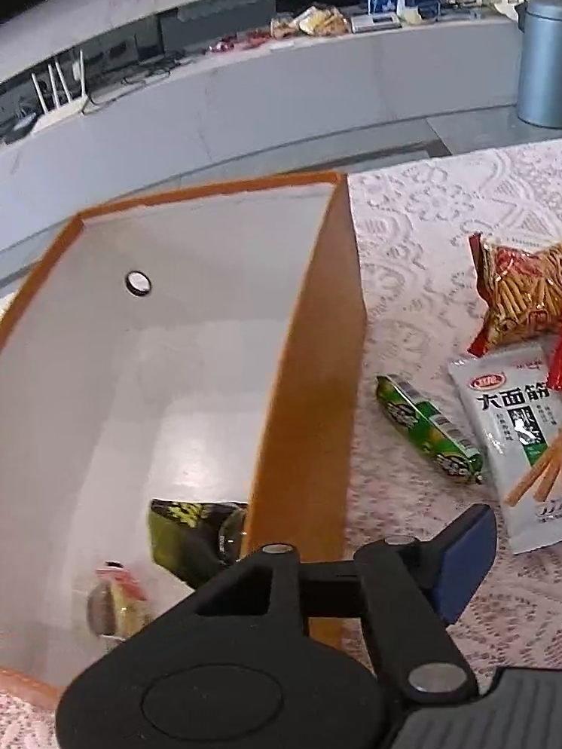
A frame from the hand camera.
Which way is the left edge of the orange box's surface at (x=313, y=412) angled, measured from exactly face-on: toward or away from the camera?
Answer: toward
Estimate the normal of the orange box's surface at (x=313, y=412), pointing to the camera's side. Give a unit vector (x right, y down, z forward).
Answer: x=0.94, y=-0.04, z=-0.33
